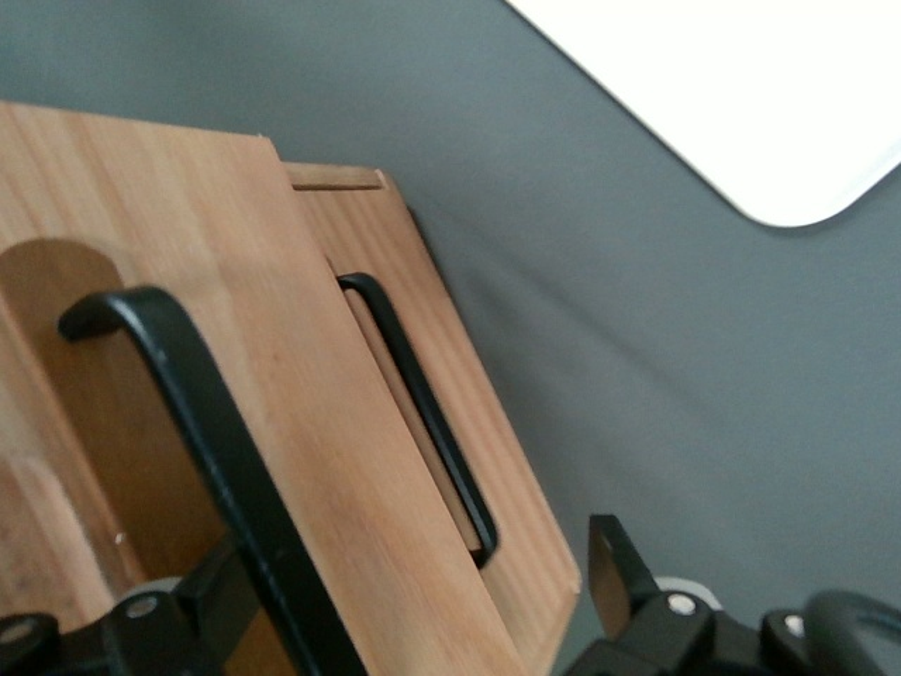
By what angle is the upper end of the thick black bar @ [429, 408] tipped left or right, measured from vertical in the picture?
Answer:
25° left
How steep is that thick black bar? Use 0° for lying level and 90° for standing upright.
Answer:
2°
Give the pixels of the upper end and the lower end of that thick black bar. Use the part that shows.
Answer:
[361, 266] and [499, 558]
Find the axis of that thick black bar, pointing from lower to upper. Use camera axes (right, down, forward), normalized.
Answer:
(-0.43, -0.90, 0.02)
